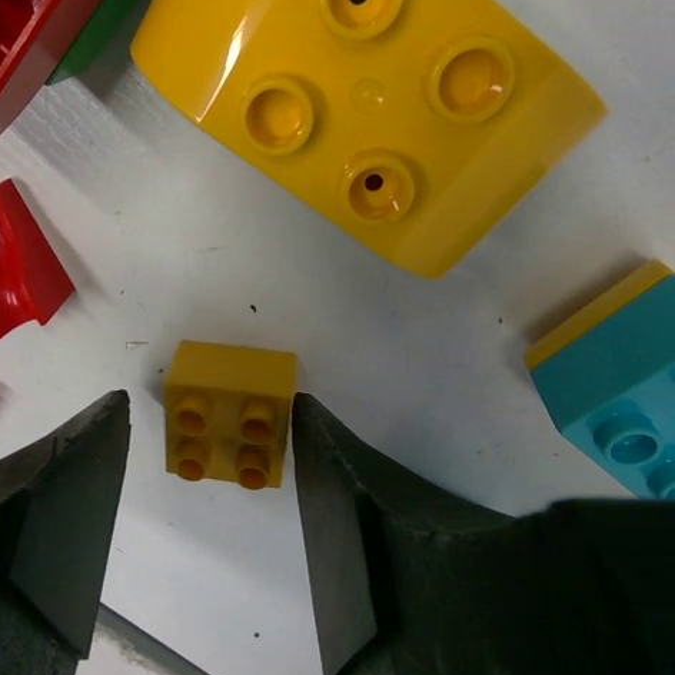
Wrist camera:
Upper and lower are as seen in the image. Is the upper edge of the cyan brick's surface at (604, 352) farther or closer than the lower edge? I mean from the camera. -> farther
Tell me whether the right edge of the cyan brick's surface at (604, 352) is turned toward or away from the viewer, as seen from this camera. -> toward
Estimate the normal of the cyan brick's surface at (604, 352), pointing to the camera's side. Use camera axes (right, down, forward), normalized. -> [-0.72, -0.60, -0.35]
